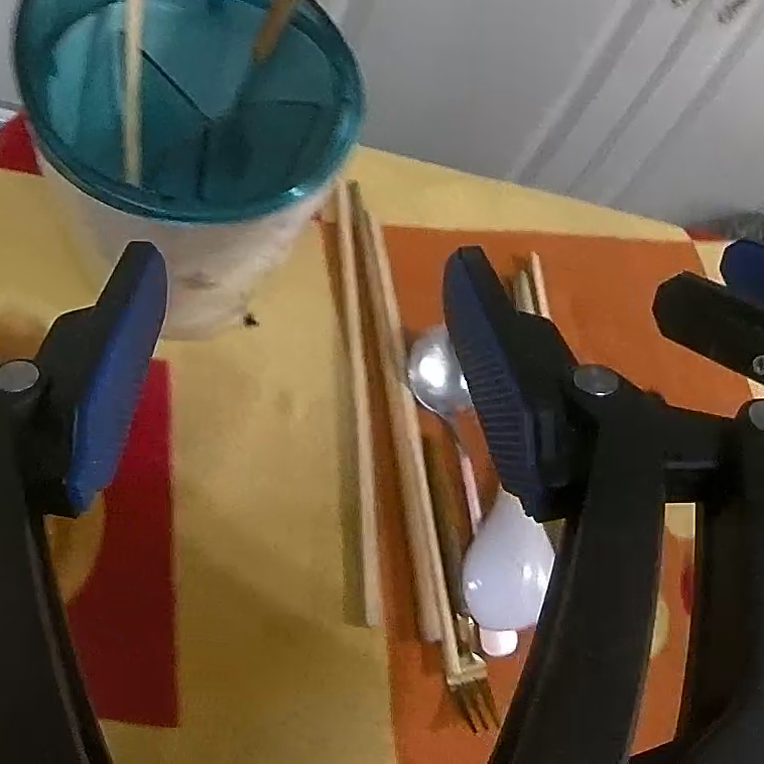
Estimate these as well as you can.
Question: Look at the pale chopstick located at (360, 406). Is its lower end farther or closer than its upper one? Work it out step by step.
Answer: Ends: lower (375, 627); upper (341, 181)
Axis, upper to lower (right, down, forward): (0.10, 0.94, -0.32)
Result: Closer

